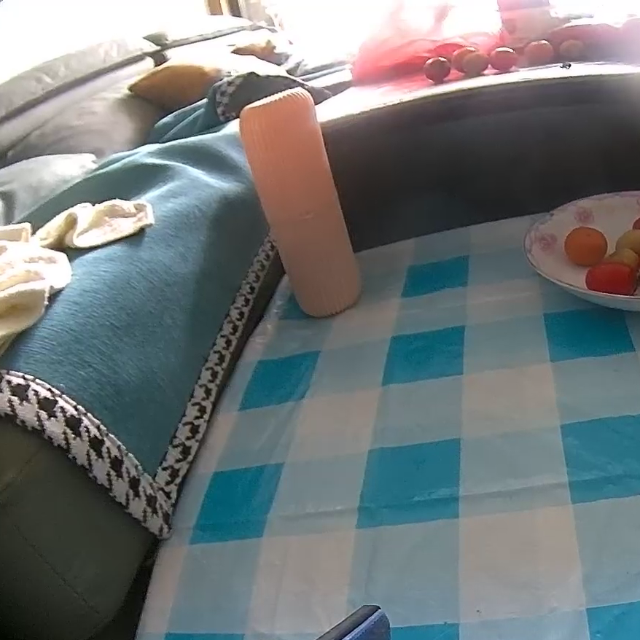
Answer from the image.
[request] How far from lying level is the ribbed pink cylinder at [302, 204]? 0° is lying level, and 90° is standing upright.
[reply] 87 deg.
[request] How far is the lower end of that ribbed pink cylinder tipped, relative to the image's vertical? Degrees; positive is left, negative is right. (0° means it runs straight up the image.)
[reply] -17
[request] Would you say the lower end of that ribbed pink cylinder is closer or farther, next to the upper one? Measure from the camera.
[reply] Farther.
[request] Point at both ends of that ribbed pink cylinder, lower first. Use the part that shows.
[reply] [338, 313] and [271, 95]
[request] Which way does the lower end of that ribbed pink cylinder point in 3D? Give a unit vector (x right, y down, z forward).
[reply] (0.34, 0.82, 0.46)
